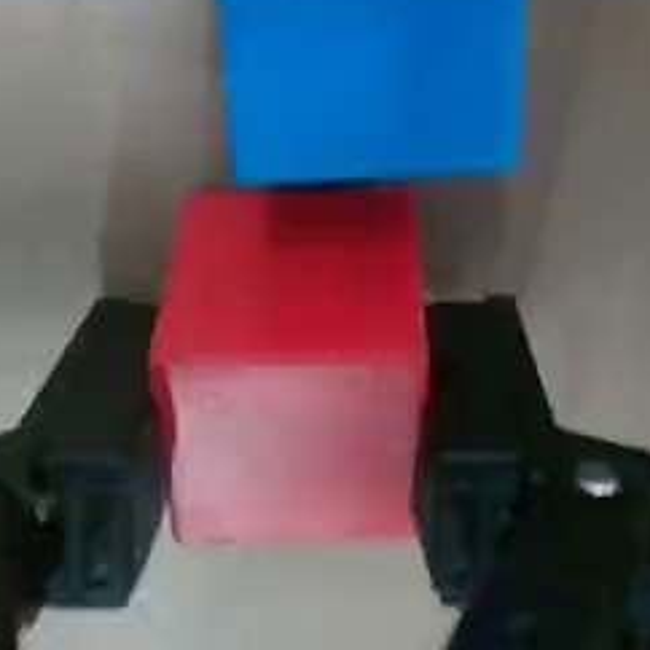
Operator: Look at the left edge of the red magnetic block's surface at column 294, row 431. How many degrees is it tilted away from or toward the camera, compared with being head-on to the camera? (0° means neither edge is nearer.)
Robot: Away from the camera by 3 degrees.
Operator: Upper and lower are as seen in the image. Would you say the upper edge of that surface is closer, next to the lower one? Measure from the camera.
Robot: Yes.
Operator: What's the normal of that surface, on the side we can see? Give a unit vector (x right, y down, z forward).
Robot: x=-0.02, y=0.61, z=-0.79
